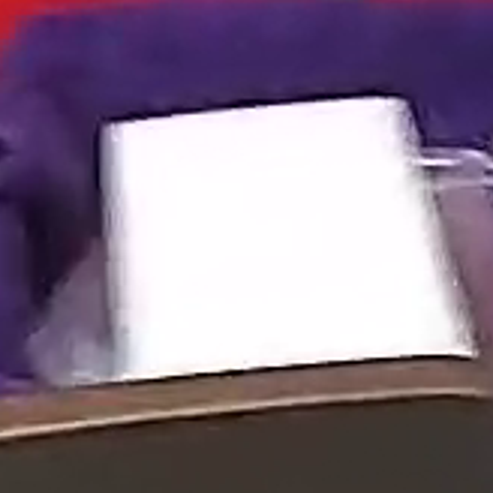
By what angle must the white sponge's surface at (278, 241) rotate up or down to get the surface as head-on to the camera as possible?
turn it down by 56 degrees
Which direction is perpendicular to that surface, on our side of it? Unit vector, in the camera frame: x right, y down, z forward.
[-0.03, -0.83, -0.56]
